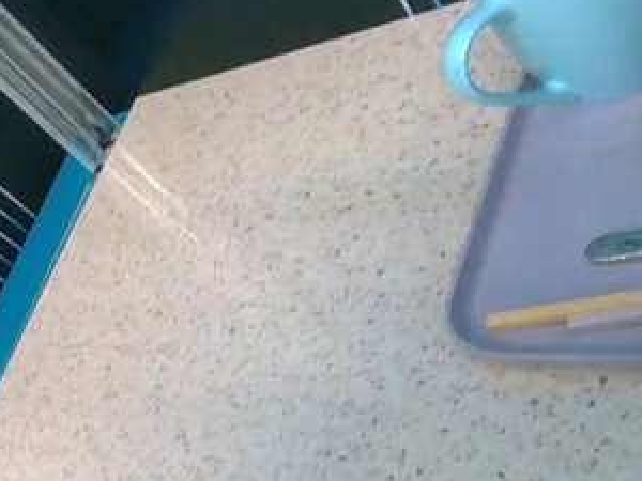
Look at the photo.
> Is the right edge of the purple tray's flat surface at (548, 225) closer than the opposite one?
Yes
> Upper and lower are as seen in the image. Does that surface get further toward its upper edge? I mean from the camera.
Yes
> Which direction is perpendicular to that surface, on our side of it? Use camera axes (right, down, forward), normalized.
(-0.47, -0.57, -0.67)
